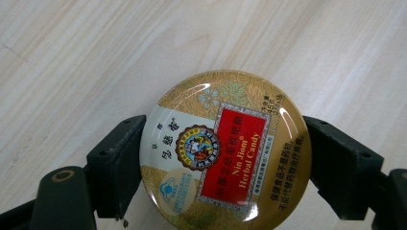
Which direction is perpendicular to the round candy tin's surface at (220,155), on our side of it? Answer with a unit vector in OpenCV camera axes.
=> x=-0.02, y=-0.05, z=-1.00
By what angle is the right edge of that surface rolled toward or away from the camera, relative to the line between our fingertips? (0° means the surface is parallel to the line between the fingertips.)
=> Toward by 1 degree.
